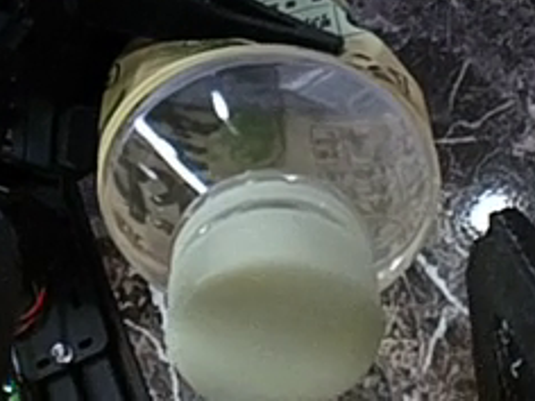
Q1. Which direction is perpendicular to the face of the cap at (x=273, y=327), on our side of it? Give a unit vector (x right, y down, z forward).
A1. [0.00, 0.36, -0.93]

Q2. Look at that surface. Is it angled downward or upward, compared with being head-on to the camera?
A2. Downward.

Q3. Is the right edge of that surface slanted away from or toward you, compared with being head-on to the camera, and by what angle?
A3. 1 deg away from me.

